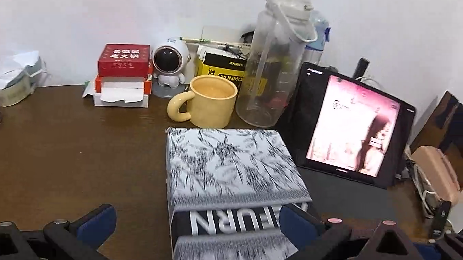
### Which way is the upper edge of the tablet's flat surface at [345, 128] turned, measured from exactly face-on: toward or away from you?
Toward.

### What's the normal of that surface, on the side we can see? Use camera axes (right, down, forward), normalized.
[-0.02, 0.24, -0.97]

